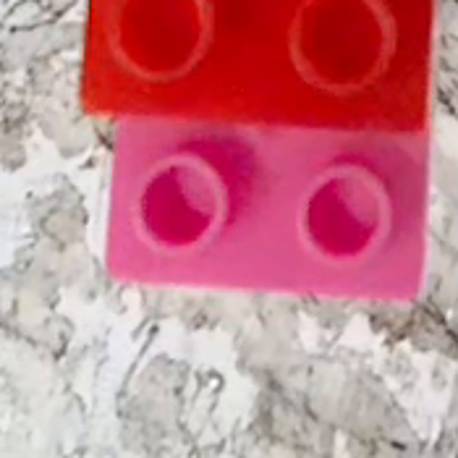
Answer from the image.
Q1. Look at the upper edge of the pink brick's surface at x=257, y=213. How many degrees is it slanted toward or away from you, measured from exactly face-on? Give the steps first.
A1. Normal (right, down, forward): x=-0.12, y=0.14, z=-0.98
Result: Toward by 8°

